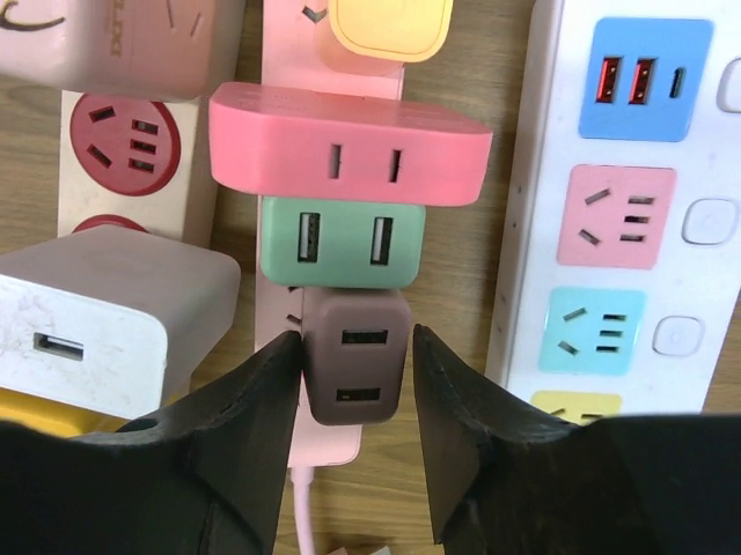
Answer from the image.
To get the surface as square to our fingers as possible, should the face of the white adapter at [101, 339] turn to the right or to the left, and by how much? Turn it to the right by 3°.
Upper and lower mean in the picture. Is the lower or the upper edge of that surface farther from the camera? The lower edge.
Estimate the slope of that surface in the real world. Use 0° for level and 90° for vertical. 2°.
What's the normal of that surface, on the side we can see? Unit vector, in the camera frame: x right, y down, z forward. x=-0.05, y=0.28, z=-0.96
